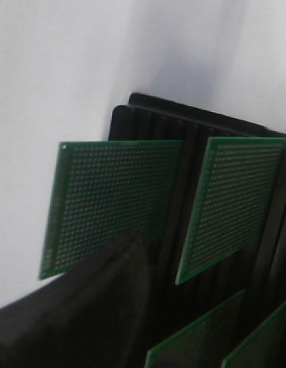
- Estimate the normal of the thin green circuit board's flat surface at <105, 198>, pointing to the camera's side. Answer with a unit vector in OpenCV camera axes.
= (0.69, 0.30, -0.66)
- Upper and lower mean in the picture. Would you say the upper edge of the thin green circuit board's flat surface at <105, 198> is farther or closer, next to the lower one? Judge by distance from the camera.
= closer
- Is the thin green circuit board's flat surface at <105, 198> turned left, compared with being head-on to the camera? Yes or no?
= no
